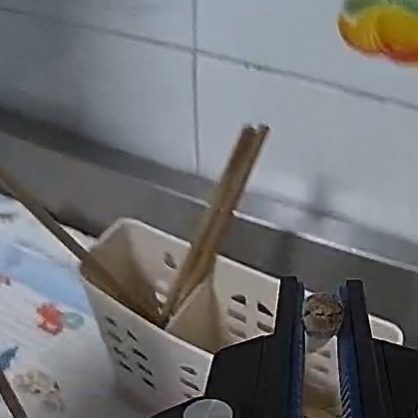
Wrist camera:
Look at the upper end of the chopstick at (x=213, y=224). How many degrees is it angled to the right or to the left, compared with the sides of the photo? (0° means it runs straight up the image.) 24 degrees to the right.
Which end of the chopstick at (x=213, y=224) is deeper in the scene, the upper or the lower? The lower end.
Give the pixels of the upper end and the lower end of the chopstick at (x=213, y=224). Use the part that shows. (x=260, y=123) and (x=168, y=326)
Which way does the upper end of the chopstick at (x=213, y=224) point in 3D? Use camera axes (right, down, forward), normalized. [0.35, -0.78, -0.53]
